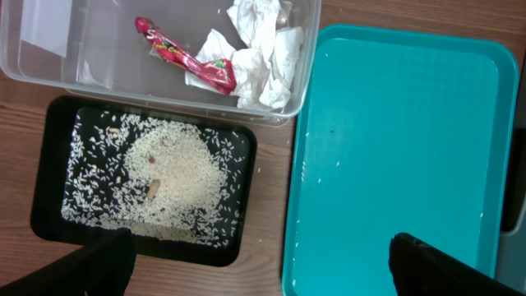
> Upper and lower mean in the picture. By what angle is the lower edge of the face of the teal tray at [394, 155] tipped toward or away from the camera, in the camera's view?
3 degrees away
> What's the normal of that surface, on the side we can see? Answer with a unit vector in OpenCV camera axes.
x=0.02, y=0.01, z=-1.00
